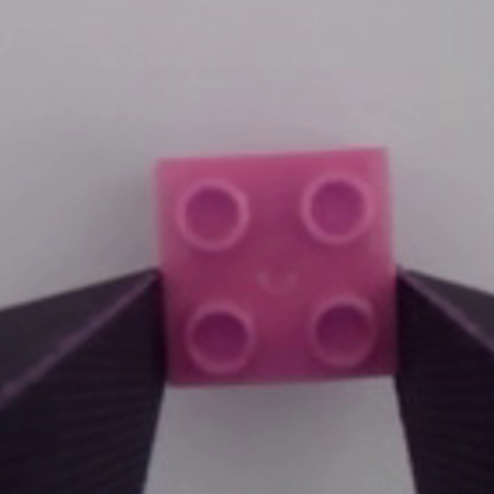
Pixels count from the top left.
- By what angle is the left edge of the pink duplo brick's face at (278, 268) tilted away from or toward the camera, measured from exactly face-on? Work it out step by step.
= Normal (right, down, forward): (-0.04, 0.08, -1.00)
Result: 0°
